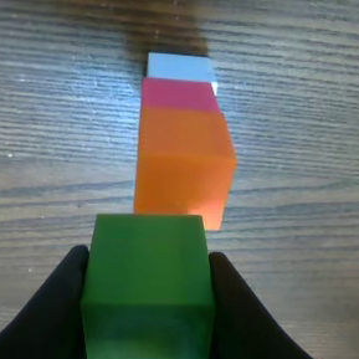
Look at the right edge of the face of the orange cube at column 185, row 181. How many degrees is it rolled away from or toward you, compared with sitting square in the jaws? 2 degrees away
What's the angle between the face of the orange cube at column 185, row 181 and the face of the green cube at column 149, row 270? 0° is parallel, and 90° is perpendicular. 82 degrees
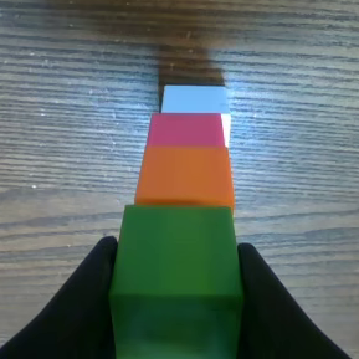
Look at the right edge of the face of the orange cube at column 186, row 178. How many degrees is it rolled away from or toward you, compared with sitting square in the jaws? 2 degrees toward
